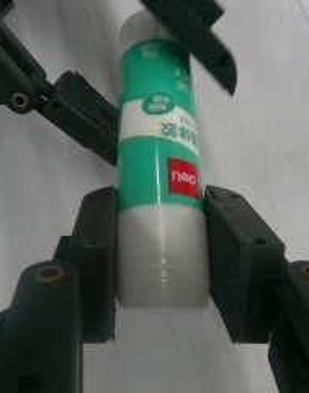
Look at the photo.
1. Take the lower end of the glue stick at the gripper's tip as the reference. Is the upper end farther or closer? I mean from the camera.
Farther.
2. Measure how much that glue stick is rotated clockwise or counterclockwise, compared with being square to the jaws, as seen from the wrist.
0 degrees.
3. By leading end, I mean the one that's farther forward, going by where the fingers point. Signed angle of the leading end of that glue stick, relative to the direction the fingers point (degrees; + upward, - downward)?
55
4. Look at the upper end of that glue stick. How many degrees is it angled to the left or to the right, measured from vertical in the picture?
To the left by 2 degrees.
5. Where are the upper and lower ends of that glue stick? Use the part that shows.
(x=156, y=10) and (x=164, y=307)
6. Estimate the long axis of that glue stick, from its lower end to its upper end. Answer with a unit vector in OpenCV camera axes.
(-0.02, -0.96, 0.29)
